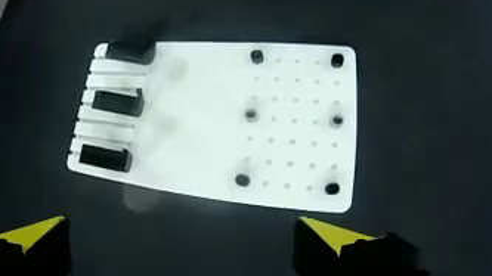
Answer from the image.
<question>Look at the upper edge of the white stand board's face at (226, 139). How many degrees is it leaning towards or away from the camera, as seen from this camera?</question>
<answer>away by 12°</answer>
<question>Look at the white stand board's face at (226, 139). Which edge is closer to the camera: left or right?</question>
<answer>right</answer>
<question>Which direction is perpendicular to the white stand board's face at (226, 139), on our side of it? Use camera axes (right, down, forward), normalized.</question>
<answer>(-0.14, -0.20, -0.97)</answer>
